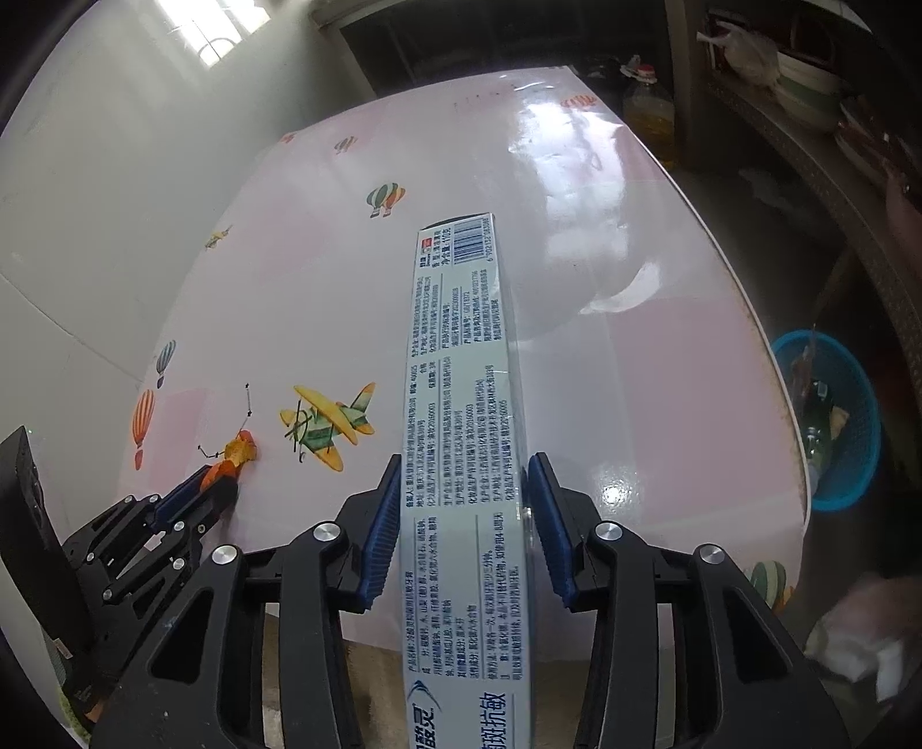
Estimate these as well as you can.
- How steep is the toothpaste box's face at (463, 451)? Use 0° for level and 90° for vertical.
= 4°.
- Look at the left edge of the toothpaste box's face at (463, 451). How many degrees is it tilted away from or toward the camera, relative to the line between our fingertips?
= 15° away.
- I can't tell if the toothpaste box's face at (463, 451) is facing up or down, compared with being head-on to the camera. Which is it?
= Up.
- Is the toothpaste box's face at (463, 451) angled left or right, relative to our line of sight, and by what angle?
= 16° left.
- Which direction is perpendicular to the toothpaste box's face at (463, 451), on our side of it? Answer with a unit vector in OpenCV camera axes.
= (-0.27, -0.48, -0.83)
